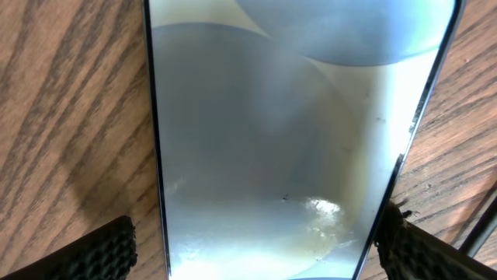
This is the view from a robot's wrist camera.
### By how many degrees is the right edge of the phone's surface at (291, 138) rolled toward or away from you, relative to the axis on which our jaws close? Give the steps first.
Normal (right, down, forward): [-0.06, 0.41, -0.91]
Line between the fingertips: [1.00, 0.01, 0.00]
Result: 3 degrees toward me

